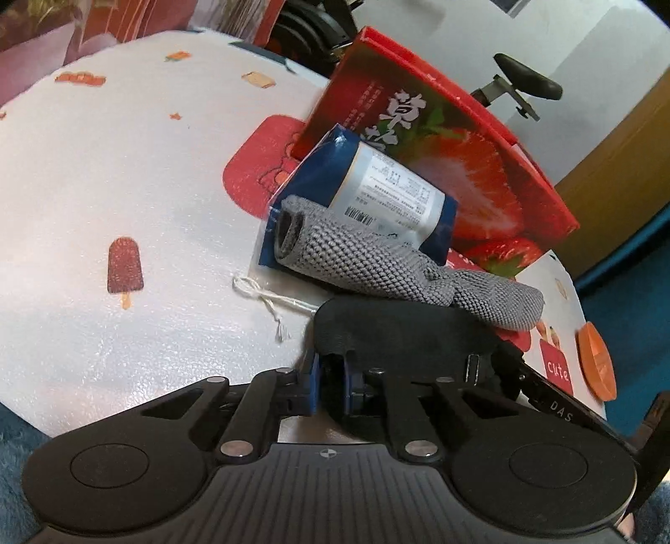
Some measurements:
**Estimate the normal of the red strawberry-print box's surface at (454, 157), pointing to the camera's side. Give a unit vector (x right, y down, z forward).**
x=-0.12, y=0.74, z=-0.66

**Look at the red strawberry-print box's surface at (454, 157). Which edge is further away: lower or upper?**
Lower.

